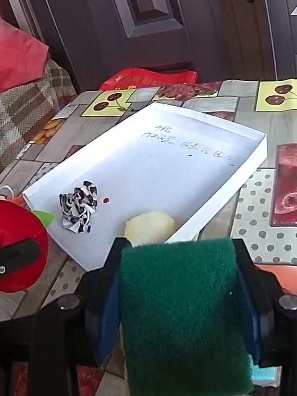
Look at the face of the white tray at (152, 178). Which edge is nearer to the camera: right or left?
right
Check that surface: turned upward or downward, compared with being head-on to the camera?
up
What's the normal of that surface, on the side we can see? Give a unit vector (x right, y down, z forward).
[-0.26, -0.68, -0.69]
